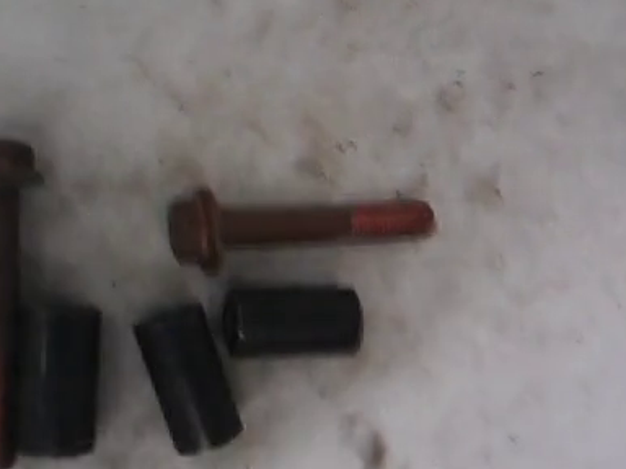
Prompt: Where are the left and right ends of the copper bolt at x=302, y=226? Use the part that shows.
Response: x=169, y=234 and x=434, y=219

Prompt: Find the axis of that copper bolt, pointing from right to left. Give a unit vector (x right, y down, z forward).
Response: [-0.90, 0.06, -0.43]

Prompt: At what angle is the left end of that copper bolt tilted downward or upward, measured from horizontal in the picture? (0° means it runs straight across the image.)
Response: Down by 3°.

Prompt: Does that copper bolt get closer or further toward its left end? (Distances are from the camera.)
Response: Closer.

